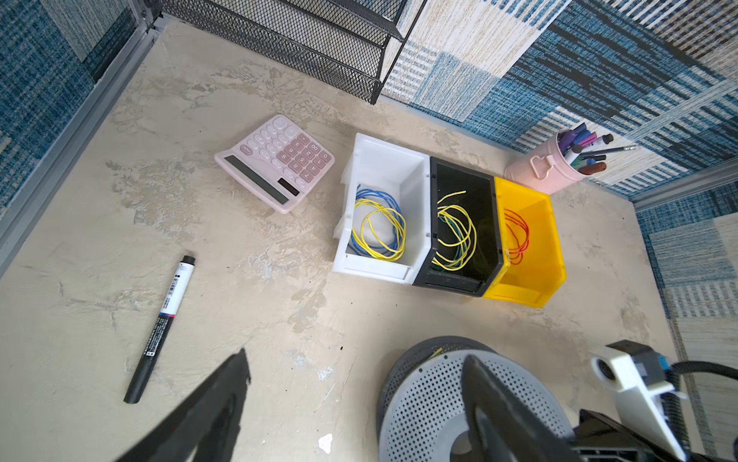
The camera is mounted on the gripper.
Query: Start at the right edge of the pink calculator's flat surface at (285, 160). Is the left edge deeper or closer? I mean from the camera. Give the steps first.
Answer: Normal (right, down, forward): (0.40, -0.42, -0.81)
Result: closer
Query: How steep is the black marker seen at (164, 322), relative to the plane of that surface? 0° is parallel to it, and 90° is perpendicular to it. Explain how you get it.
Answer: Ends: lower (131, 403); upper (190, 256)
Axis, upper to lower (right, down, forward): (-0.14, 0.92, -0.37)
Other normal: (0.40, -0.42, -0.81)
Result: 8°
